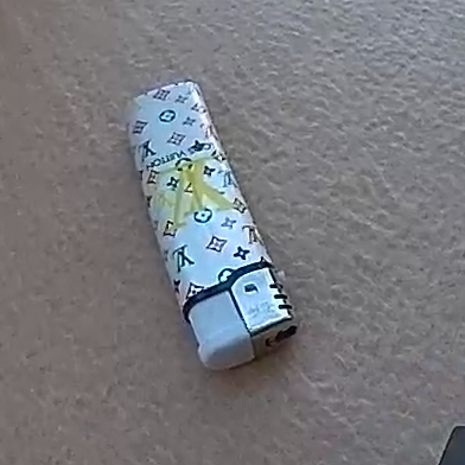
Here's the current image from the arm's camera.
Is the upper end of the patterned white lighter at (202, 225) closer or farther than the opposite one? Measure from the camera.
farther

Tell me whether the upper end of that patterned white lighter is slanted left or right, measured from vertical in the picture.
left

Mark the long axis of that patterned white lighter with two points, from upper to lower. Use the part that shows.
(156, 88) and (256, 359)

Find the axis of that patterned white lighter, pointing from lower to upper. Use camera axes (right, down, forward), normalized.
(-0.32, -0.74, 0.59)

